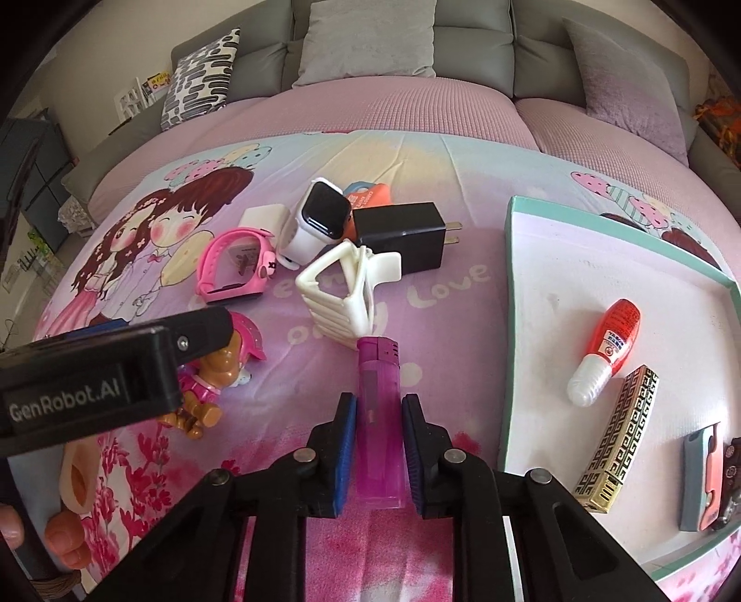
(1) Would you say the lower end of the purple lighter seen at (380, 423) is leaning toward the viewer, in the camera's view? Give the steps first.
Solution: Ends: lower (380, 509); upper (379, 336)
Axis, upper to lower (right, down, forward): [-0.01, 0.77, -0.63]
Result: yes
